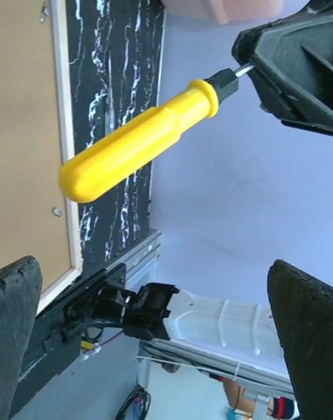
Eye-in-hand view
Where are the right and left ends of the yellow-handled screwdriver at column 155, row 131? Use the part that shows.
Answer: column 252, row 64 and column 63, row 194
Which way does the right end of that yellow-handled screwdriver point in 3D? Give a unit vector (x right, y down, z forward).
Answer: (0.72, -0.58, 0.39)
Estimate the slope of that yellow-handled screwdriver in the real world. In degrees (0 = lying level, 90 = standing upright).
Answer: 27 deg
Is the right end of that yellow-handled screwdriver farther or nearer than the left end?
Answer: farther
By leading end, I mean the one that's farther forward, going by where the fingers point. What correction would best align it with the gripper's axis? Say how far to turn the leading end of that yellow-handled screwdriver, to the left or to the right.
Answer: turn it 47 deg to the left
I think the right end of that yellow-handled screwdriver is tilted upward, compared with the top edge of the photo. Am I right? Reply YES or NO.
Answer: YES
